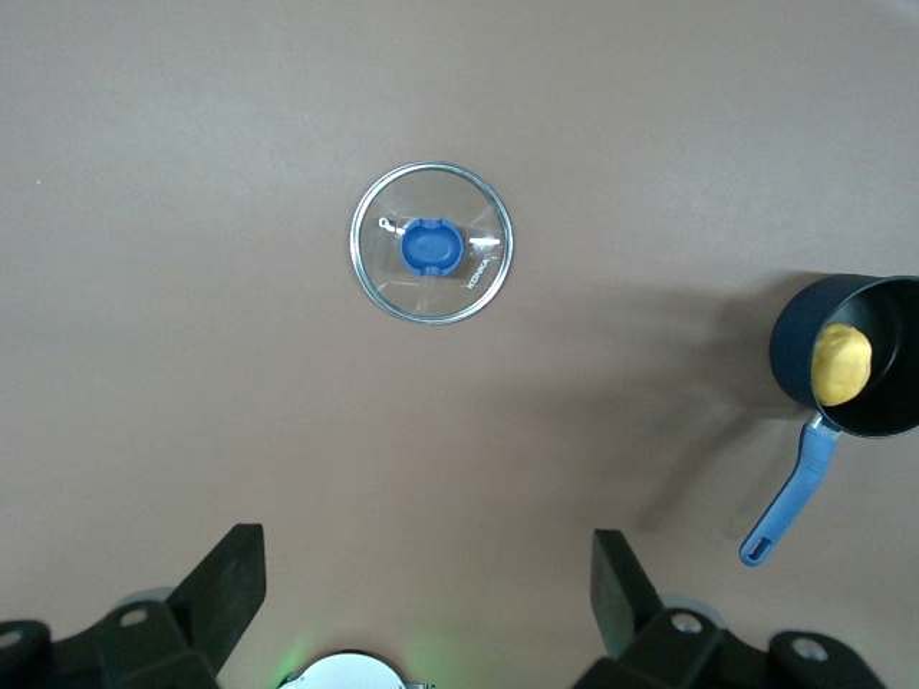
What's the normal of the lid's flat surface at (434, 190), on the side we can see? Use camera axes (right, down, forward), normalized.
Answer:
[0.02, 0.21, -0.98]
